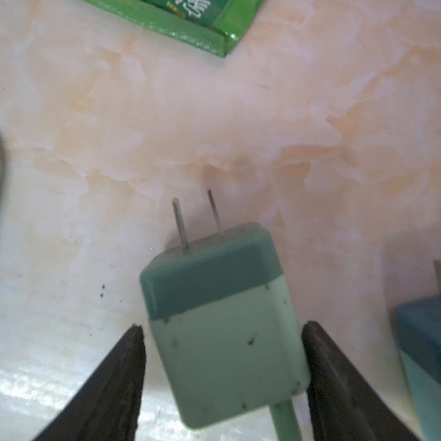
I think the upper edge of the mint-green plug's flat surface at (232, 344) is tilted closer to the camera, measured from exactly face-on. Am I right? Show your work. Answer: Normal (right, down, forward): (0.01, 0.17, -0.98)
Result: Yes
